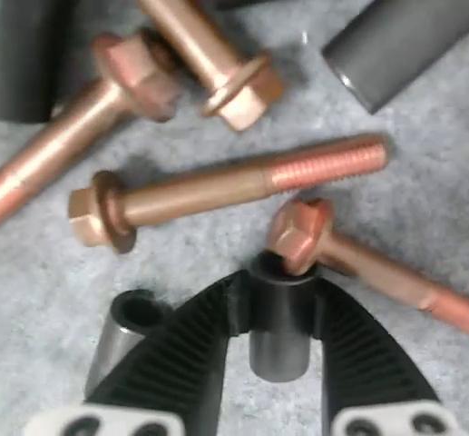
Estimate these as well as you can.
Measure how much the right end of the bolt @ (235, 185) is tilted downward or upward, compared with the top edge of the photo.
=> 14 degrees up.
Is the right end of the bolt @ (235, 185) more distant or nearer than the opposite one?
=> Nearer.
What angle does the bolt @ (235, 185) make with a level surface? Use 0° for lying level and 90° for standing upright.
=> 4 degrees.
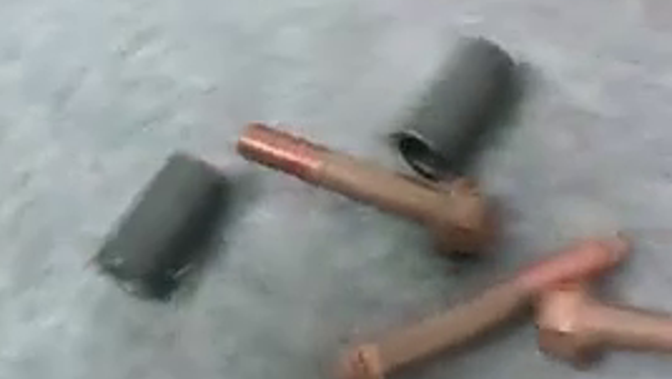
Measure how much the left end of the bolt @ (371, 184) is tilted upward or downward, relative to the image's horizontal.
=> 20 degrees up.
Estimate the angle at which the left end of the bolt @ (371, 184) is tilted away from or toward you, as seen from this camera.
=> 35 degrees away.
